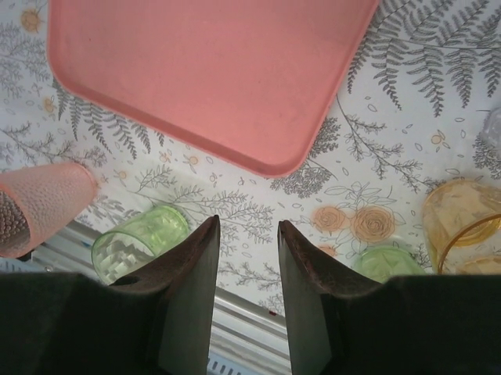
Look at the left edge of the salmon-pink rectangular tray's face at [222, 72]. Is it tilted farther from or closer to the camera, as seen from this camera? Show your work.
Normal (right, down, forward): [-0.24, 0.35, -0.90]
Result: Farther from the camera.
